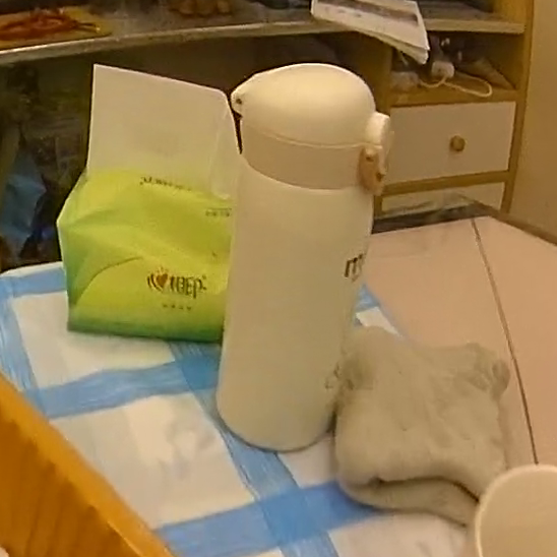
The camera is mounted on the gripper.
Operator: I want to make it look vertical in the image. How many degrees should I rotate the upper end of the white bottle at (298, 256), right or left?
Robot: Turn it 6 degrees left
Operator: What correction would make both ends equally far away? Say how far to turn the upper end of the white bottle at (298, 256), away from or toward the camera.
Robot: Turn it 31 degrees away from the camera
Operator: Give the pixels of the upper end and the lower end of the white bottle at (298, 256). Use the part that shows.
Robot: (310, 62) and (266, 448)
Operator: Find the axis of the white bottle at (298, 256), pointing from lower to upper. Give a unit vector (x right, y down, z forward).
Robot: [0.11, -0.85, -0.51]
